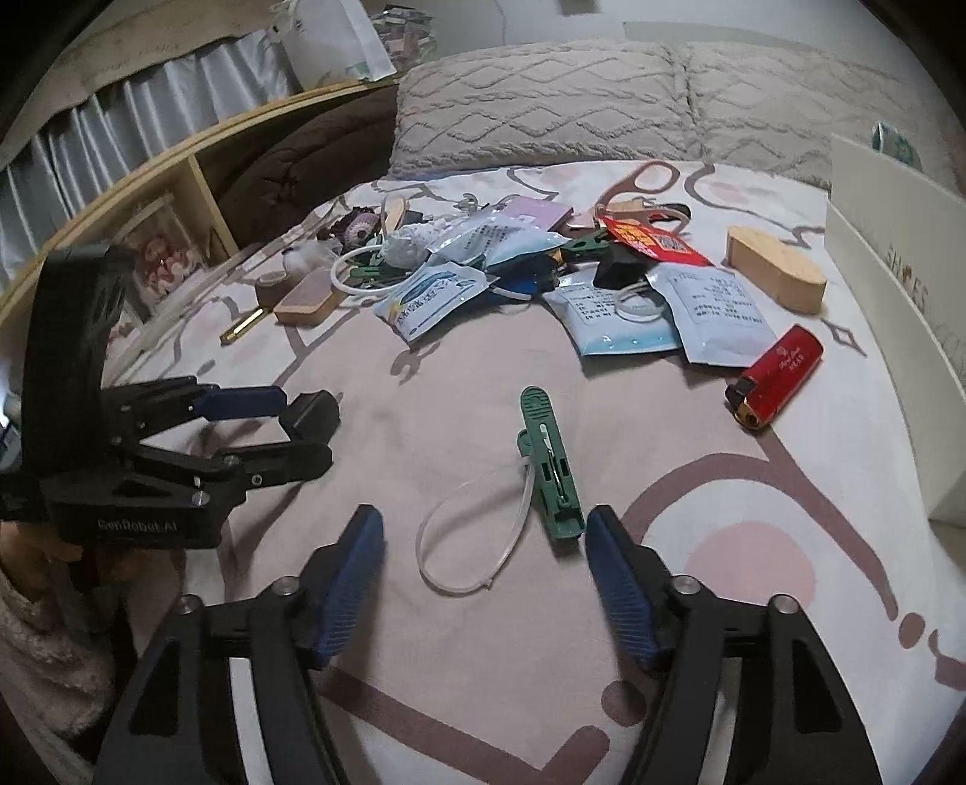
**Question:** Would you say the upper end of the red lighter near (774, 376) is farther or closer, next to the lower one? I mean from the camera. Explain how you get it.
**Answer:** Ends: upper (807, 329); lower (738, 421)
Axis, lower to upper (right, down, forward): [0.82, -0.52, 0.24]
Result: farther

